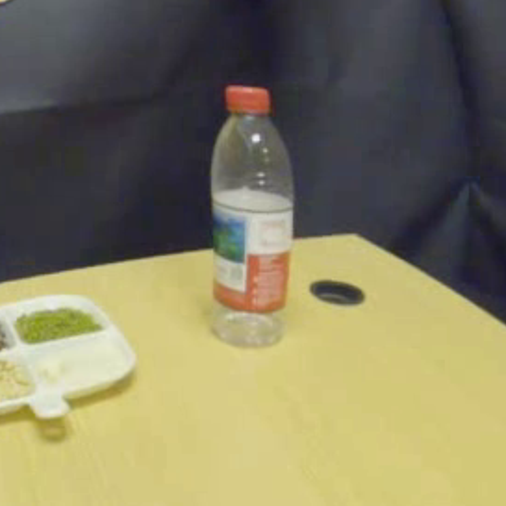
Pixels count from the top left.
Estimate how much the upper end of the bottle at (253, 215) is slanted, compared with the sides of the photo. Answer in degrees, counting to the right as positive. 0
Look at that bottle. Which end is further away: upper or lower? Lower.
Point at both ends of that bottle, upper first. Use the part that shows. (247, 86) and (245, 345)
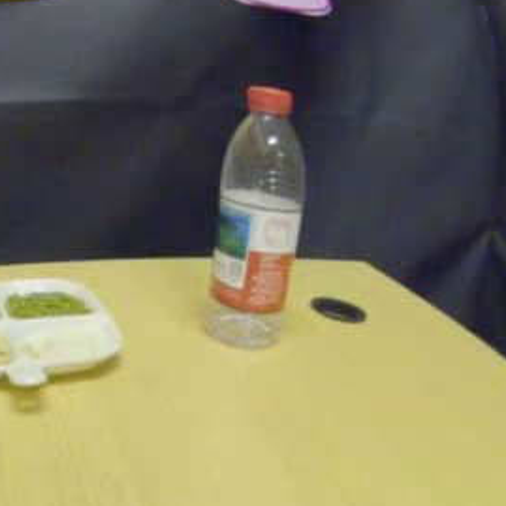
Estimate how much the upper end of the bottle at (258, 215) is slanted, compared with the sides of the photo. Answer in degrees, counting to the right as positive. 7
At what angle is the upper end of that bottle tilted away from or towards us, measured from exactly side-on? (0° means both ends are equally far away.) 6 degrees towards.
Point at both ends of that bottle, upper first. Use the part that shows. (268, 87) and (237, 346)
